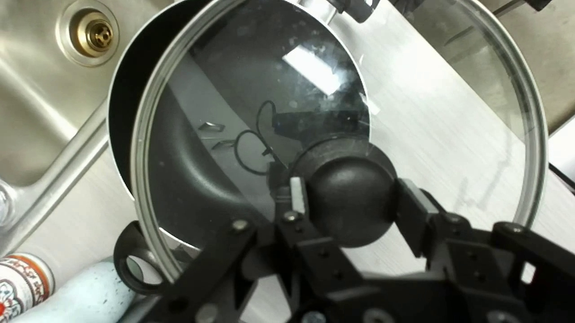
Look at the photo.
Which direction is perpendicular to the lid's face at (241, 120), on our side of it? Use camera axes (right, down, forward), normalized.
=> (-0.03, 0.15, -0.99)
